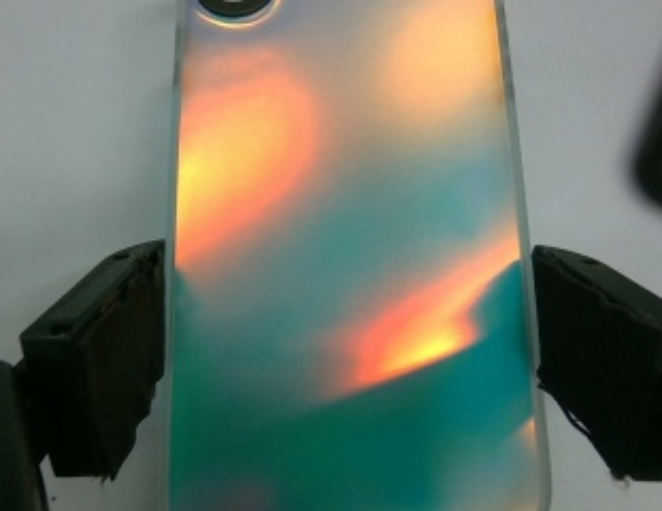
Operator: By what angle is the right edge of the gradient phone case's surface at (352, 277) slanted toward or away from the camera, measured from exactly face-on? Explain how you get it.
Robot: Normal (right, down, forward): (0.06, -0.11, -0.99)
Result: 6° away
